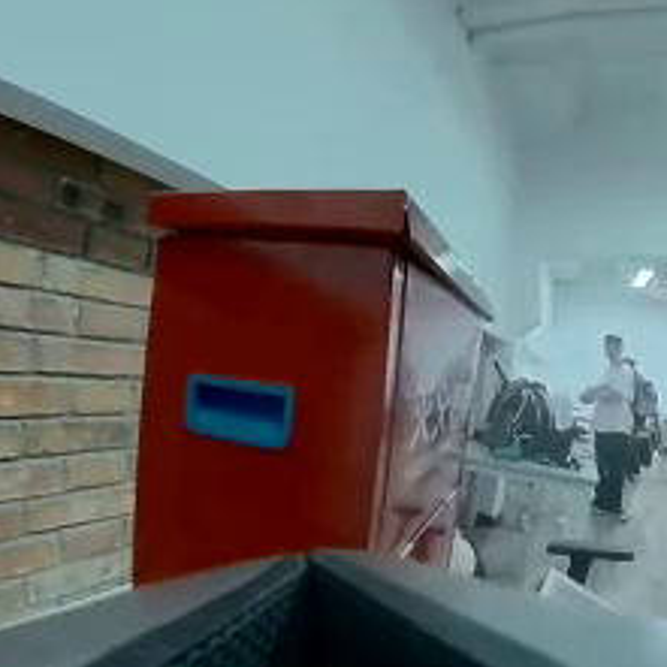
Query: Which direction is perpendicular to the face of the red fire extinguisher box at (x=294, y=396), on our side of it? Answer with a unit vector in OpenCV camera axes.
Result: (-0.39, -0.07, -0.92)
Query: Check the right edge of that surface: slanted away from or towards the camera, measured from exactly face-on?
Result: Towards
